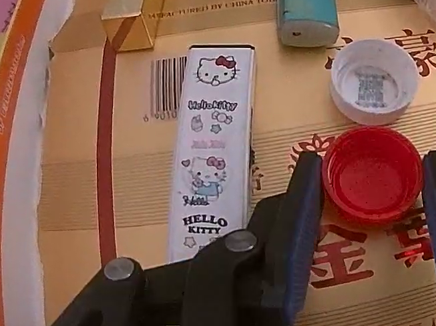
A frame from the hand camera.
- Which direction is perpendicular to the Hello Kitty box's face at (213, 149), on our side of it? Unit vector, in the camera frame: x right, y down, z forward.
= [-0.16, -0.33, -0.93]
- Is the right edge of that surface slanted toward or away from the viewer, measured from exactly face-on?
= Toward.
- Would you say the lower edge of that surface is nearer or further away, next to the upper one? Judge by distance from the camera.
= Nearer.
